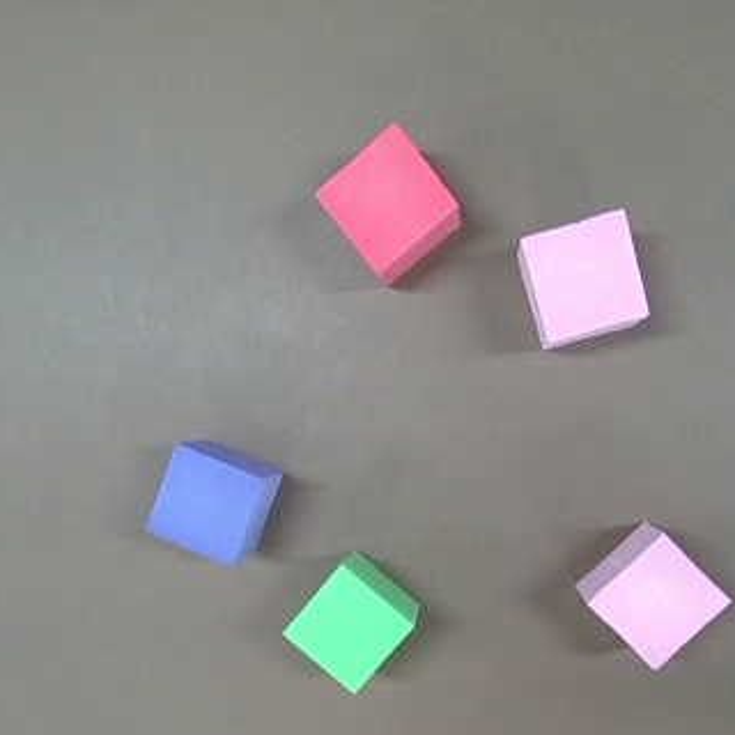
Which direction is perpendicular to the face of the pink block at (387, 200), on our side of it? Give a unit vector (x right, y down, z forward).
(-0.11, -0.04, -0.99)
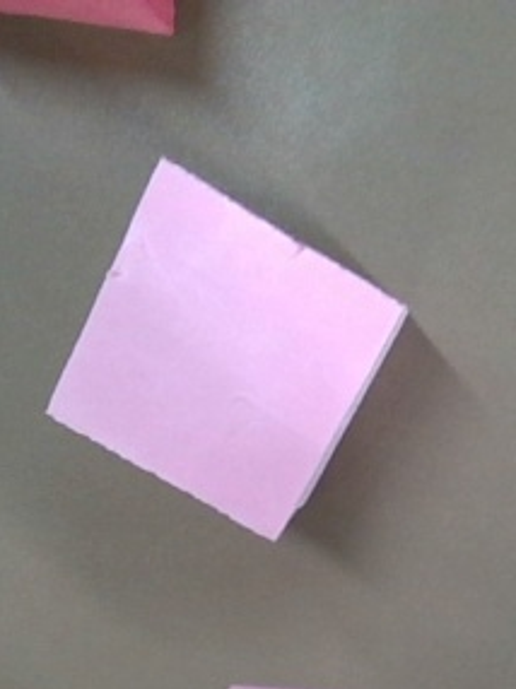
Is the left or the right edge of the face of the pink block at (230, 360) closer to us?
The right edge.
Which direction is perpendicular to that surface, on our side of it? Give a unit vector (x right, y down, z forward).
(-0.18, 0.03, -0.98)
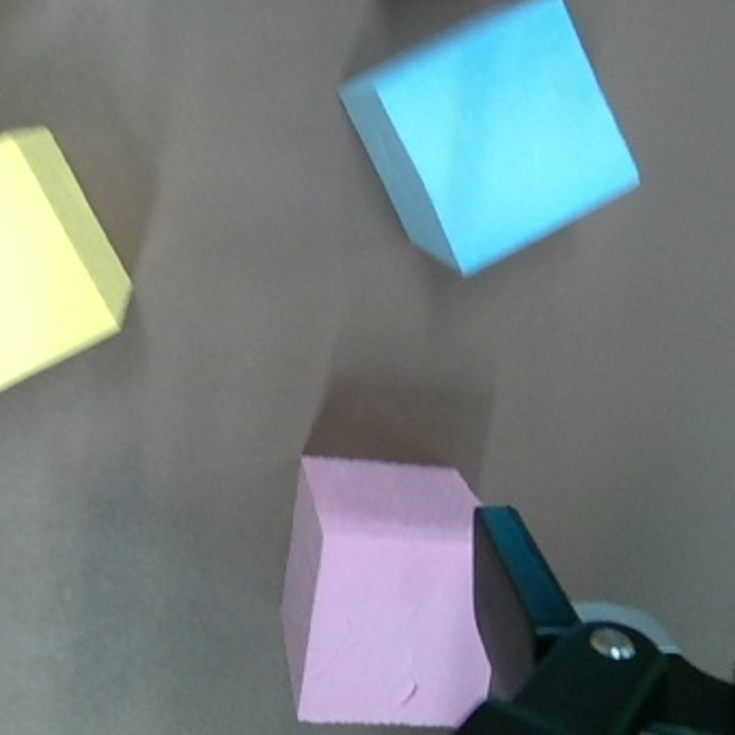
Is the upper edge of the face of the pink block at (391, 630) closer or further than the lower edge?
Closer.
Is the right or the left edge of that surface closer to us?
The left edge.
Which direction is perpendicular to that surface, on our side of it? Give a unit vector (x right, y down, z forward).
(0.20, 0.28, -0.94)
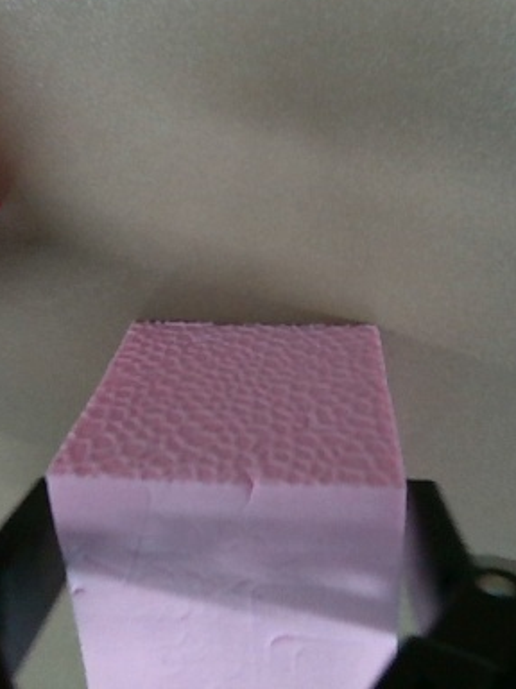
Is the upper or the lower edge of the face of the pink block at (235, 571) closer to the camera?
The upper edge.
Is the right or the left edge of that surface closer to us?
The right edge.
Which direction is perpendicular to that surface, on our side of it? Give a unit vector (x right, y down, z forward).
(-0.08, 0.48, -0.87)
